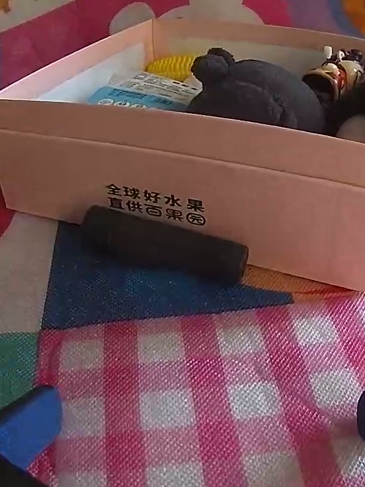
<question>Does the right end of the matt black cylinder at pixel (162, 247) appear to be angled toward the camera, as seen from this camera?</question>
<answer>yes</answer>
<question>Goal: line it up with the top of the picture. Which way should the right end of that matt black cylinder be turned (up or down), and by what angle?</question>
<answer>turn it 15° up</answer>
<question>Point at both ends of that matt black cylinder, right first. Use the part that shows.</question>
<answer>(246, 270) and (78, 224)</answer>
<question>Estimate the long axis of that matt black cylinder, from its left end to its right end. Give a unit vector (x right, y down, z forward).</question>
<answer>(0.92, 0.25, -0.31)</answer>
